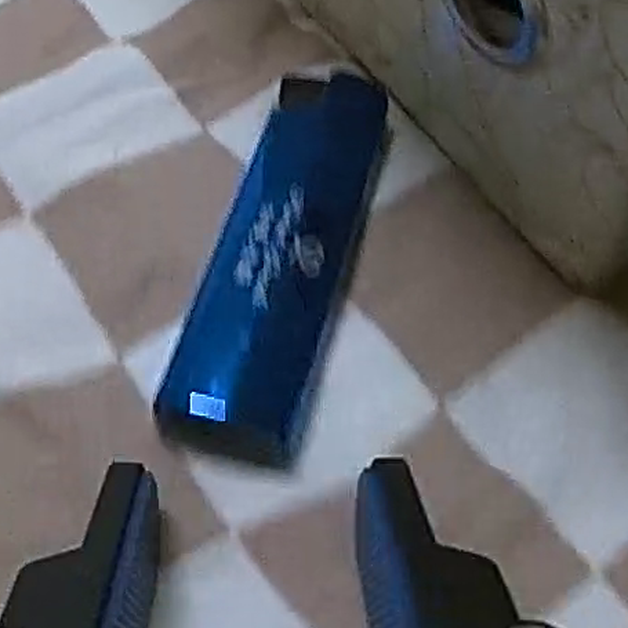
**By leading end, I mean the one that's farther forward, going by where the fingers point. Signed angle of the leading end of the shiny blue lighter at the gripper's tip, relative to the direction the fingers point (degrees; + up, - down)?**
40

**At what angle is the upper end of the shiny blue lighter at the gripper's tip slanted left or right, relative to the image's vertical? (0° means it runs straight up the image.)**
right by 19°

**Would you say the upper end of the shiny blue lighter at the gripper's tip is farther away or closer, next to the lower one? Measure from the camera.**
farther away

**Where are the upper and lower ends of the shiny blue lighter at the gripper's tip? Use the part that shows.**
(346, 71) and (213, 452)

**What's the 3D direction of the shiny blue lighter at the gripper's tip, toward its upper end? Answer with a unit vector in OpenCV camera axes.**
(0.25, -0.81, 0.53)

